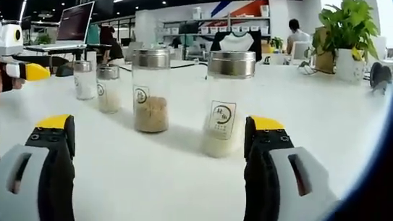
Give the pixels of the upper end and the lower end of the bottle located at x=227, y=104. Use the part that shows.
x=229, y=50 and x=218, y=157
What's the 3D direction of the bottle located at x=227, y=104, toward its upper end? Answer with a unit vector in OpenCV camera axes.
x=0.03, y=-0.92, z=-0.39
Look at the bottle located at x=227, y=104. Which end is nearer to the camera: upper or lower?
upper
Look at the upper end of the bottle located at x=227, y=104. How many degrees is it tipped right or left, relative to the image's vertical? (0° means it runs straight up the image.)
6° right
